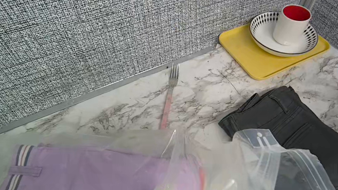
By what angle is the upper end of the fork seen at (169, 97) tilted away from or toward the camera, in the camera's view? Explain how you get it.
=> Ends: upper (176, 63); lower (162, 129)
Axis, lower to upper (right, down, forward): x=0.17, y=-0.75, z=0.64
Result: Away by 41 degrees.
